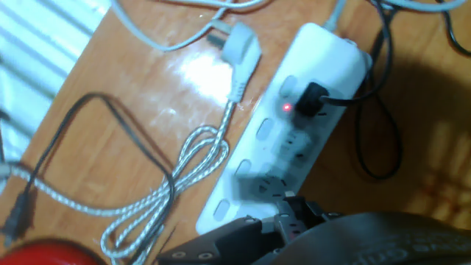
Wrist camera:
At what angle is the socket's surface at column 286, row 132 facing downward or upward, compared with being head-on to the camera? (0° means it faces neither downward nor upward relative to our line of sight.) down by 7°
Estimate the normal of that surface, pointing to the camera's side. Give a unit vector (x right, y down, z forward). [-0.03, 0.12, -0.99]
